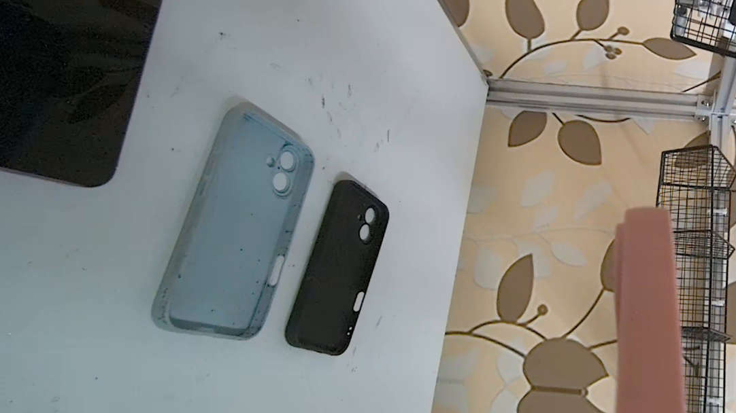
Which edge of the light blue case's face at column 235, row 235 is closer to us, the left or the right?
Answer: left
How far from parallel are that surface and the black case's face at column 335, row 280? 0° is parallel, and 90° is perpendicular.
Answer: 0°
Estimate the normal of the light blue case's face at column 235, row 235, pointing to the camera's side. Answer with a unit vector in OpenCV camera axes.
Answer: (0.83, 0.06, -0.55)
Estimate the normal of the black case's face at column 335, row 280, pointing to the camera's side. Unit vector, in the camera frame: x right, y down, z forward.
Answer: (0.83, 0.05, -0.55)
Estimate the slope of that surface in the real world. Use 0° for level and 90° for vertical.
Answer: 0°
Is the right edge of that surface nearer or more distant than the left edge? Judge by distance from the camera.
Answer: more distant
